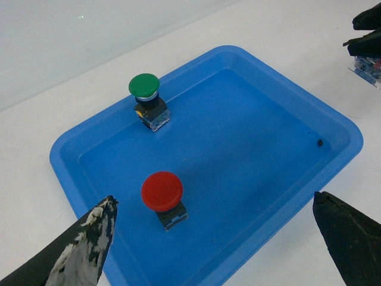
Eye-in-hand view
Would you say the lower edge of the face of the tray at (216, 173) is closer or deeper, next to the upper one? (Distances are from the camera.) closer
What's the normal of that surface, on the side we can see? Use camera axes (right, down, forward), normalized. (-0.07, -0.55, -0.83)
